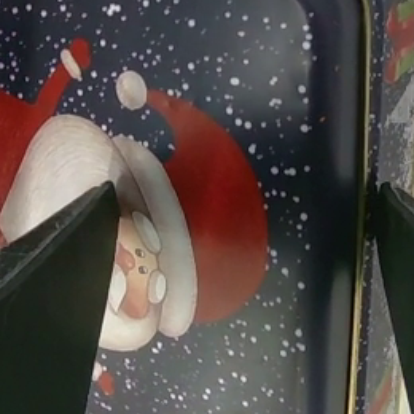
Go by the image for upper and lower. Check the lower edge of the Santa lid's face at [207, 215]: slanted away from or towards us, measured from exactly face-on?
Away
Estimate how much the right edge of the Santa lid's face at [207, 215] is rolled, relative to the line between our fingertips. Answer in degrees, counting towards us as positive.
29
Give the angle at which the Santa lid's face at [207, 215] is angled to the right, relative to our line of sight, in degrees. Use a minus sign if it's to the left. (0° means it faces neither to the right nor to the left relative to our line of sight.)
-36
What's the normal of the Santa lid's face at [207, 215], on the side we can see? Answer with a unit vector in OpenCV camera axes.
[-0.55, 0.35, -0.76]
